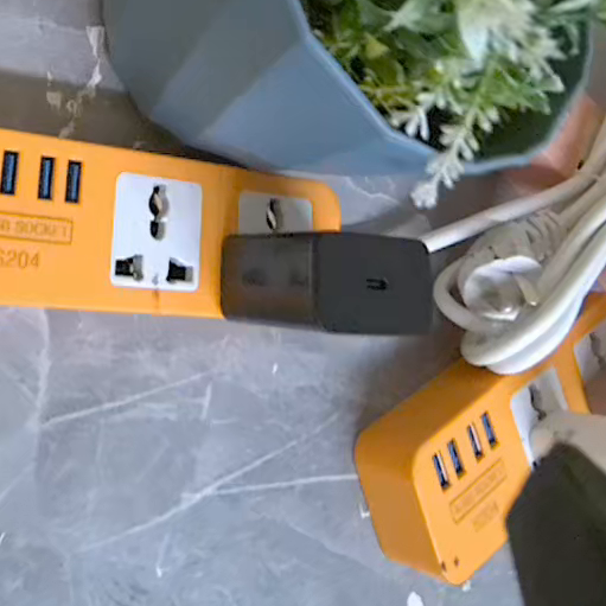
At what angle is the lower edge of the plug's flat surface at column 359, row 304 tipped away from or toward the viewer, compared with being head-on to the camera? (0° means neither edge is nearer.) 2° toward the viewer
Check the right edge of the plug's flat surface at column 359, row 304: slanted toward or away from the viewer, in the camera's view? away from the viewer
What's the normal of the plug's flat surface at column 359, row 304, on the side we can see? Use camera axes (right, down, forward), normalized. x=0.57, y=-0.01, z=-0.82
